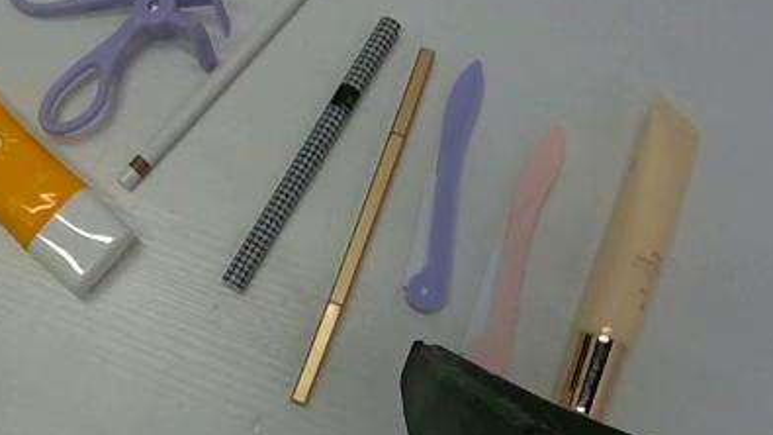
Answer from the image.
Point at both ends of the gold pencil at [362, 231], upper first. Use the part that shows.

[429, 49] and [298, 404]

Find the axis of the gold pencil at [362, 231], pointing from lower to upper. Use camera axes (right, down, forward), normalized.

(0.31, -0.90, 0.30)

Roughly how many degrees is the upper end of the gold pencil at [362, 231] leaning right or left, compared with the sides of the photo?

20° right

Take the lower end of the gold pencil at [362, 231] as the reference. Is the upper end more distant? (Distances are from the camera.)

Yes

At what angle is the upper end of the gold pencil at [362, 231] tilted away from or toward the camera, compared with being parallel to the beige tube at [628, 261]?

2° toward

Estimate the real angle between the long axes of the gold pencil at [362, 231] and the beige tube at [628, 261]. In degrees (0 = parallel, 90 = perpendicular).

4°

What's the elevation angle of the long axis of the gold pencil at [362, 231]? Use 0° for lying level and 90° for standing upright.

0°

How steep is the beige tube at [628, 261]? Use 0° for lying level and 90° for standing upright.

2°

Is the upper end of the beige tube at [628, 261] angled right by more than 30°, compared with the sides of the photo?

No

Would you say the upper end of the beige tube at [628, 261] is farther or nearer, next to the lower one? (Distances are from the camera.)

Farther

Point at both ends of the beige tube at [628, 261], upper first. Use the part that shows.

[684, 102] and [574, 411]

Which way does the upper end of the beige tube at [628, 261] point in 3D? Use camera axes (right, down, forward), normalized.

(0.36, -0.87, 0.34)

